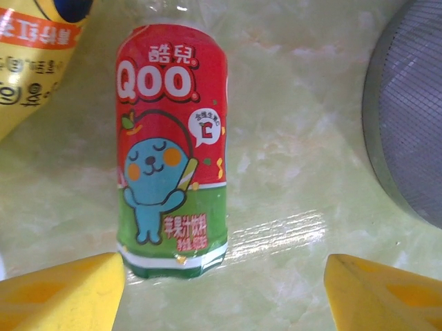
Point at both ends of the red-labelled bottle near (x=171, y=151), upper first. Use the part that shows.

(x=172, y=19) and (x=171, y=278)

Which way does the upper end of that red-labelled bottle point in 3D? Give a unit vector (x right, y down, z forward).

x=0.01, y=-1.00, z=-0.06

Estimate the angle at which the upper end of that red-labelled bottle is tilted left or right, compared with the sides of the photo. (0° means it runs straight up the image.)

0 degrees

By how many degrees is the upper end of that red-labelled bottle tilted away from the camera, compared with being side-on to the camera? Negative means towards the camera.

-1

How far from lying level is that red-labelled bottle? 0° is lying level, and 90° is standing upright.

2 degrees

